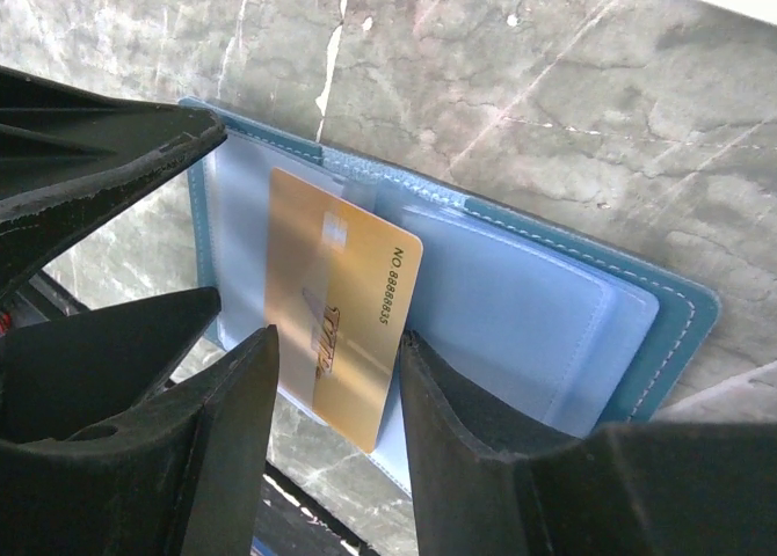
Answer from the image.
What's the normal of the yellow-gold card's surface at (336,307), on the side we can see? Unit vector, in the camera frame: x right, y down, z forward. x=-0.57, y=0.35, z=-0.74
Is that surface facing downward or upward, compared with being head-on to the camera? Down
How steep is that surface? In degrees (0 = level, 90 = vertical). 5 degrees
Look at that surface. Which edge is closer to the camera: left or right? Right
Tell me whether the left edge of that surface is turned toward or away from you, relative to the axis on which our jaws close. Away
